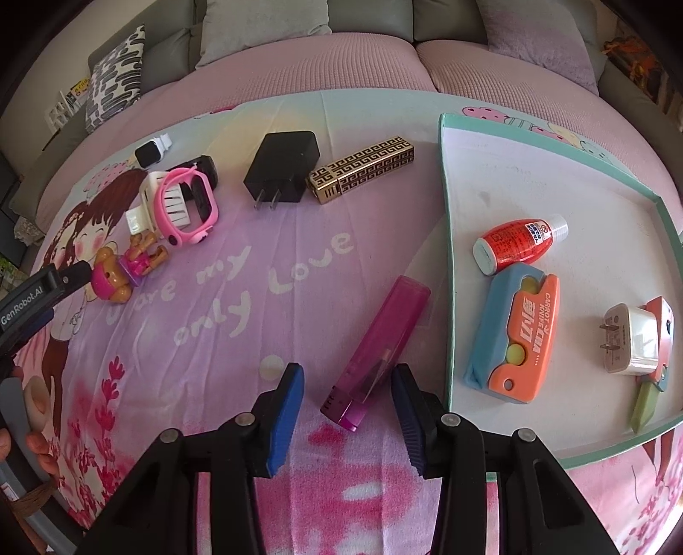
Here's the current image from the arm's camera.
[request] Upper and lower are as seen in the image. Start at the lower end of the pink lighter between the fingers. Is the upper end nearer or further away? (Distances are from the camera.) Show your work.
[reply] Ends: upper (x=416, y=281); lower (x=335, y=422)
Axis, lower to upper (right, down, forward): (0.52, -0.78, 0.36)
Result: further away
